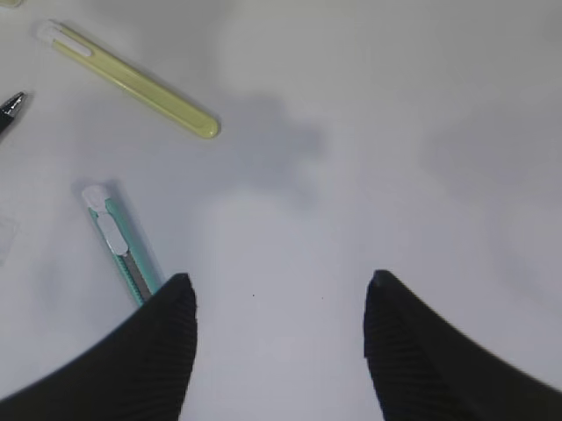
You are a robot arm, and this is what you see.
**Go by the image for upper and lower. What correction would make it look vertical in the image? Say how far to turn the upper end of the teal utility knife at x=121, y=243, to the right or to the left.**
Turn it right by 28°

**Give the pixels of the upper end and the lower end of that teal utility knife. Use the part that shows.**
x=90, y=186 and x=150, y=299

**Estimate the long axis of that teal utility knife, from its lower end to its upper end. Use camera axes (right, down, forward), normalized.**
[-0.44, -0.89, -0.10]

